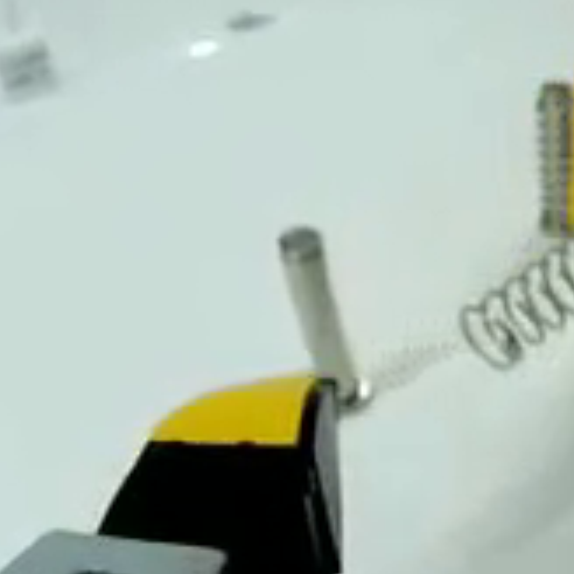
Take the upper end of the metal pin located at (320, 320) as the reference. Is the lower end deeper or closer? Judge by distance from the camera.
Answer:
deeper
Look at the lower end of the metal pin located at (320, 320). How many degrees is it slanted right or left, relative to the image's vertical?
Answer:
19 deg right
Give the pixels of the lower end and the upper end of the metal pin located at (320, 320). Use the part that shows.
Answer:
(354, 409) and (291, 229)
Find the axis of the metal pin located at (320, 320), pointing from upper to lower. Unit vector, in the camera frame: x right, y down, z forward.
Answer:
x=0.25, y=0.75, z=0.61
